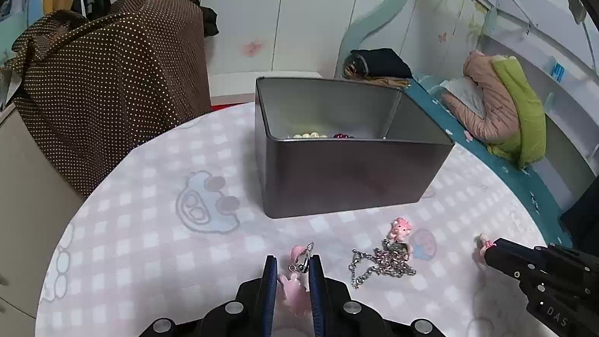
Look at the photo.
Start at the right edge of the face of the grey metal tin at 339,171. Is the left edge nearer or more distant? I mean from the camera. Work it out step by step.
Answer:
Normal (right, down, forward): x=0.21, y=0.68, z=-0.70
Result: Nearer.
